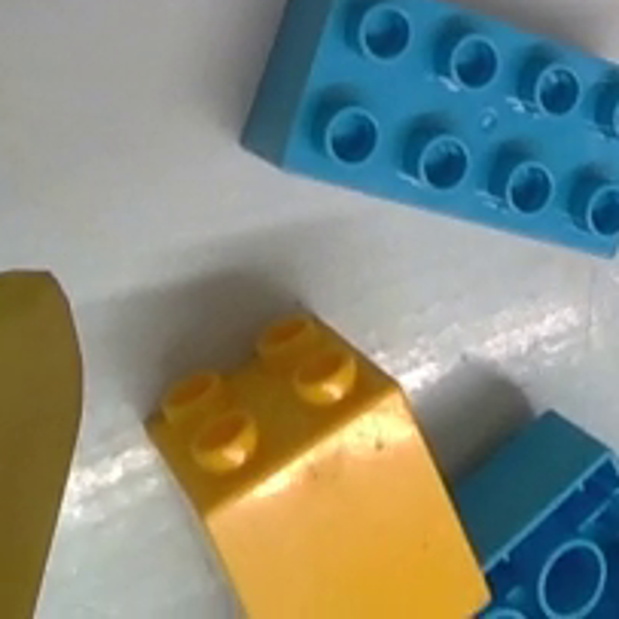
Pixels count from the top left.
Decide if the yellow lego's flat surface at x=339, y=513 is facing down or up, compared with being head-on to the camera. down
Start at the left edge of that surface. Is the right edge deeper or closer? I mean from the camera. deeper
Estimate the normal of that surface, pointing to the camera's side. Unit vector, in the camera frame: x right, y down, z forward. x=0.35, y=0.28, z=-0.89
